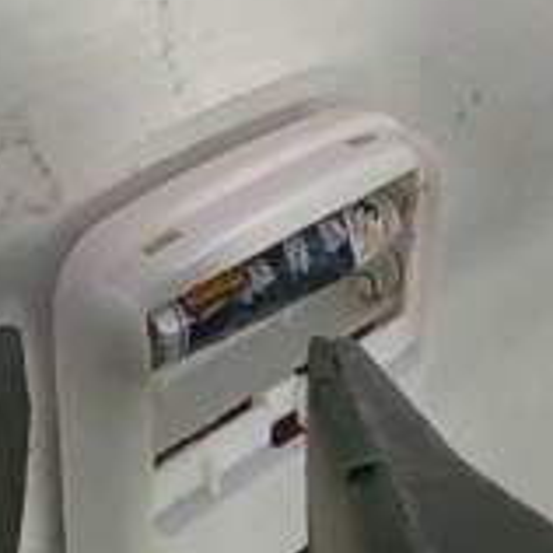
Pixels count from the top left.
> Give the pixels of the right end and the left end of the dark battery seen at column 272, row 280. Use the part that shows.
column 399, row 215 and column 145, row 345
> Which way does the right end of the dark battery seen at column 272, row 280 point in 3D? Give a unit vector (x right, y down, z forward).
[0.65, -0.33, 0.68]
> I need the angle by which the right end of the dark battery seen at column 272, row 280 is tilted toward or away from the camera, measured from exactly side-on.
away from the camera by 43 degrees
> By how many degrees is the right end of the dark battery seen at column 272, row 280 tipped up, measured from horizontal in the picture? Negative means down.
27
